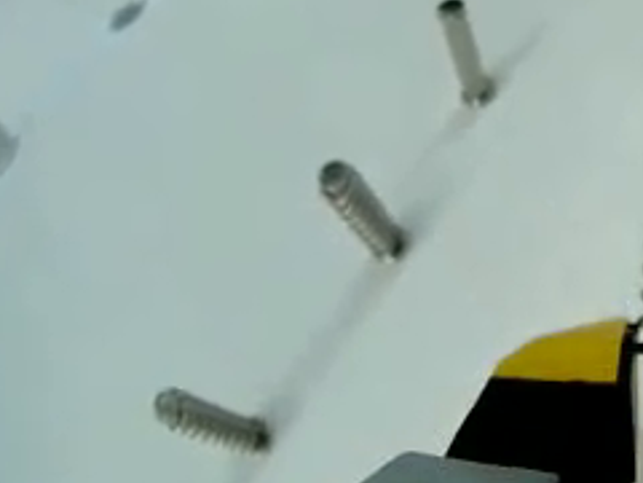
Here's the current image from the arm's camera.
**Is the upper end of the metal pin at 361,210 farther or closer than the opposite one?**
Closer

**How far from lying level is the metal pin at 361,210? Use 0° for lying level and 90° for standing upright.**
87°

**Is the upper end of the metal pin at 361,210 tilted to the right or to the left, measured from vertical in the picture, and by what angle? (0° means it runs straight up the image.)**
To the left by 39°

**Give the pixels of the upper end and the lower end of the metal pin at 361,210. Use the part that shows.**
326,164 and 399,254

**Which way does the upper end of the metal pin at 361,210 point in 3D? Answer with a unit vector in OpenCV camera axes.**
(-0.47, -0.45, -0.76)

